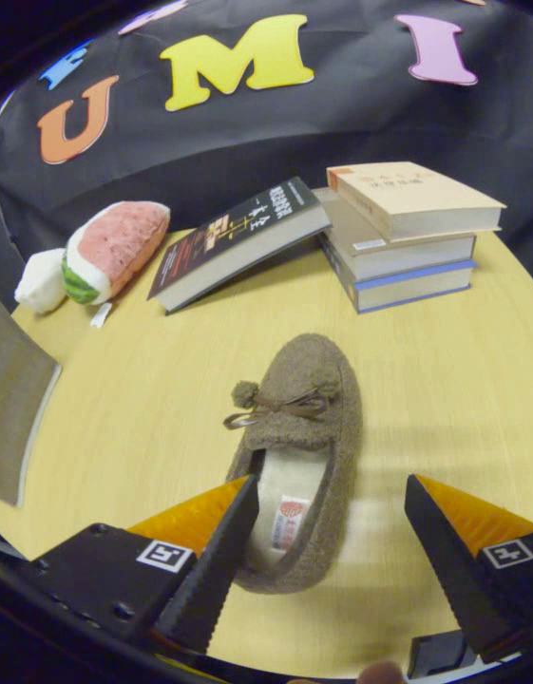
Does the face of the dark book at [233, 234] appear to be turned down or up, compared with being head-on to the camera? up
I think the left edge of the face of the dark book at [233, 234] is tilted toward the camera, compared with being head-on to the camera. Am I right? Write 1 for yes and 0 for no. 0
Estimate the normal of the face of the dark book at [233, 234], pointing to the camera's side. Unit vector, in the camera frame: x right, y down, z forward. x=-0.52, y=-0.52, z=-0.67
